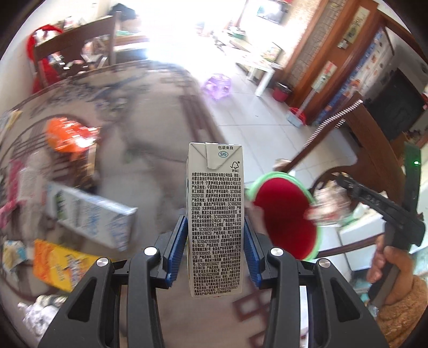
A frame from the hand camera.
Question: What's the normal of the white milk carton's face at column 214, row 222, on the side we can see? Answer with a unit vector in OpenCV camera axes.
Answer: [0.17, -0.14, -0.97]

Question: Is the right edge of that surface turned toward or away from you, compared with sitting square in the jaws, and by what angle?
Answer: away by 9 degrees

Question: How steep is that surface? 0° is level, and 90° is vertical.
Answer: 22 degrees

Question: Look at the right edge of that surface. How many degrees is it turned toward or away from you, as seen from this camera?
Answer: away by 10 degrees

